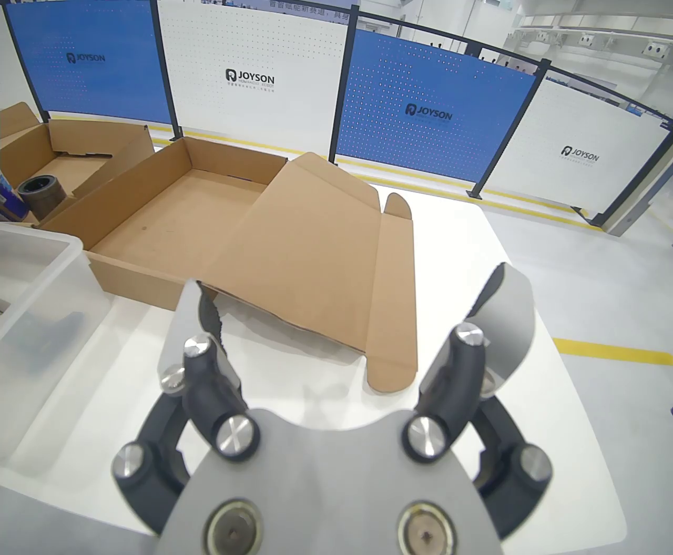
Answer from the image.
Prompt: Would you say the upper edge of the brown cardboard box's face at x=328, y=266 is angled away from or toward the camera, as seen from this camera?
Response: Away from the camera

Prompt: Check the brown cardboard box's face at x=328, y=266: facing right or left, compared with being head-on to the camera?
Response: Right

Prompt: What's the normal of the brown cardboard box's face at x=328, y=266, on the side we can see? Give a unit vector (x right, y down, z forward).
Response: [0.44, -0.56, -0.70]

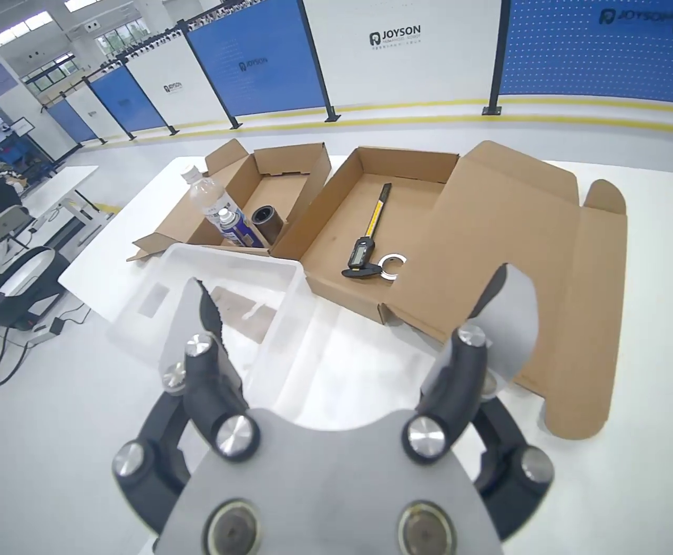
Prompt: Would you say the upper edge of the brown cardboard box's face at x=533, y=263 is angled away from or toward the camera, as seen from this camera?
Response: Away from the camera

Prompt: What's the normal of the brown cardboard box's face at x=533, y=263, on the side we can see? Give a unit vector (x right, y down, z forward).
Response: [-0.03, -0.42, -0.90]

